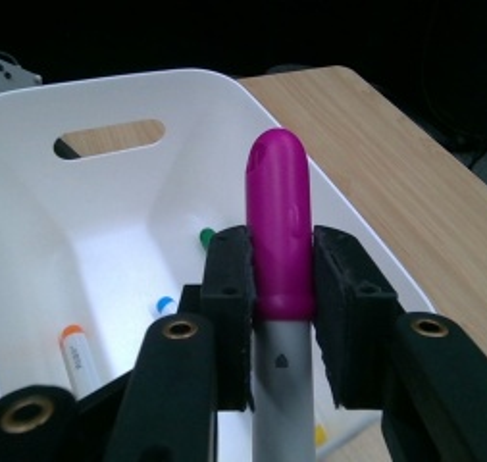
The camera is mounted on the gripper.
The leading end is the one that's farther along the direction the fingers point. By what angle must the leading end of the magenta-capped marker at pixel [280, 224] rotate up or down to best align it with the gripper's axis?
Turn it down by 53°

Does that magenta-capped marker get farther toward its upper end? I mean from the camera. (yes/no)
Yes

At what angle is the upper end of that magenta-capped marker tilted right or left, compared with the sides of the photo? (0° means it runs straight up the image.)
Left by 5°

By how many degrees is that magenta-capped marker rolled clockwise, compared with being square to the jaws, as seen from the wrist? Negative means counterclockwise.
-4

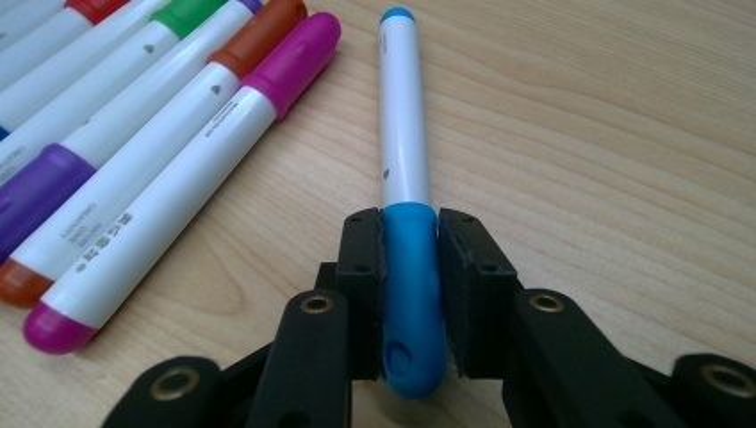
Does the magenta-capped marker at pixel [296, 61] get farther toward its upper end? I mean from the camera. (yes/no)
Yes

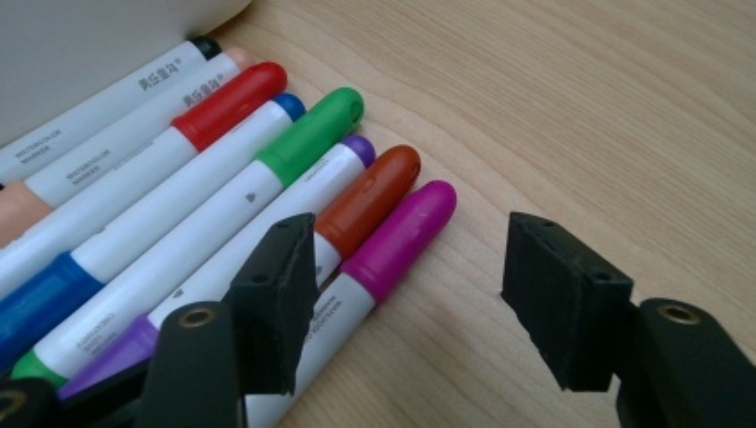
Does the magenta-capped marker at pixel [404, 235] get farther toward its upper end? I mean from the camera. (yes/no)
Yes

